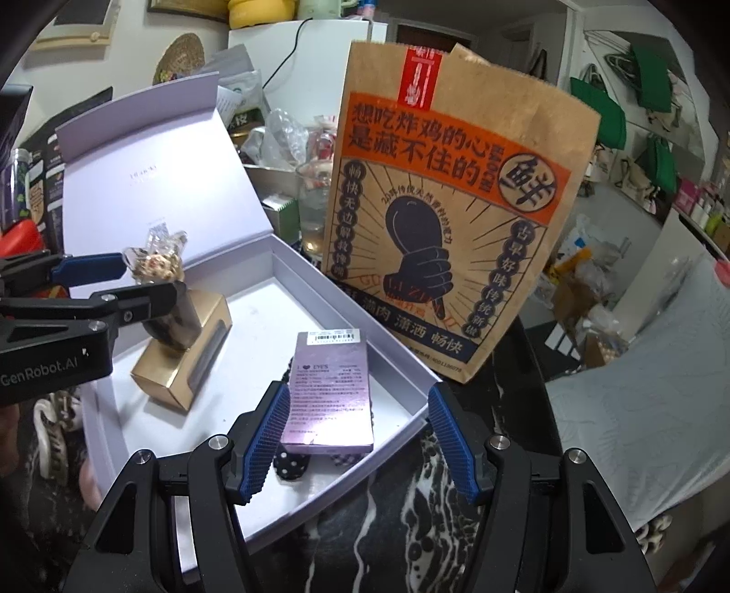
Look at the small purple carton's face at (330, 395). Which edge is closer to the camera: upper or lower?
lower

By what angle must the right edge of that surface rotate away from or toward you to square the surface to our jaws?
turn it 2° away from me

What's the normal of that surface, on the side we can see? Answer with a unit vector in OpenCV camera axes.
x=-0.02, y=-0.78, z=-0.62

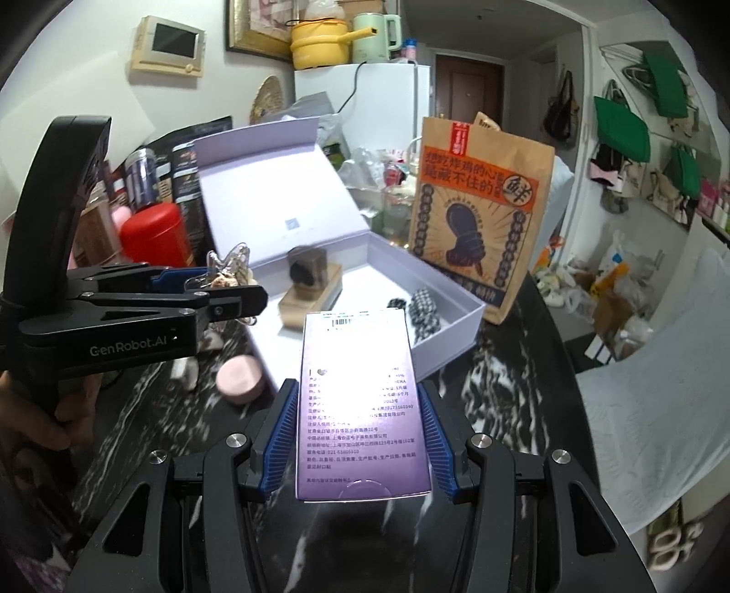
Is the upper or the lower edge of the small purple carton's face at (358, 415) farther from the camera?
upper

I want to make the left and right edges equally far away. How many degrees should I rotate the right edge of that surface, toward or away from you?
0°

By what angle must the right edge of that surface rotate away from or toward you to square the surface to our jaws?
0°

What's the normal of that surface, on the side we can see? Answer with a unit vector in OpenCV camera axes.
x=0.02, y=-0.70, z=-0.71

